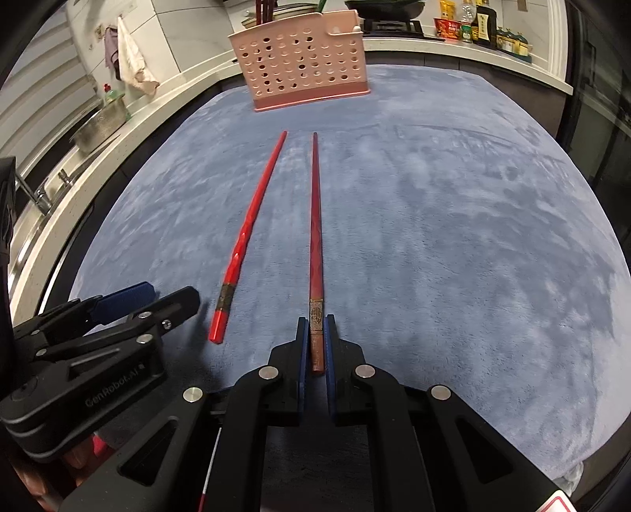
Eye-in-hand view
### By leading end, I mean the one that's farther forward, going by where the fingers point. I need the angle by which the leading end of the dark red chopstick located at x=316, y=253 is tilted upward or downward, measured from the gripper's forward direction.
41 degrees up.

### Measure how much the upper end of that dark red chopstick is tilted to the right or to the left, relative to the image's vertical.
0 degrees.

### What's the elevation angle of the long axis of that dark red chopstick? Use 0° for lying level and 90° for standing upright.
2 degrees.

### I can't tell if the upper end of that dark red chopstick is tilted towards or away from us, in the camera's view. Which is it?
Away.

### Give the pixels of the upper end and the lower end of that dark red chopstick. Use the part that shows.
x=315, y=133 and x=317, y=374

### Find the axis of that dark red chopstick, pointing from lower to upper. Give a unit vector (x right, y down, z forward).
x=0.00, y=-0.81, z=0.59

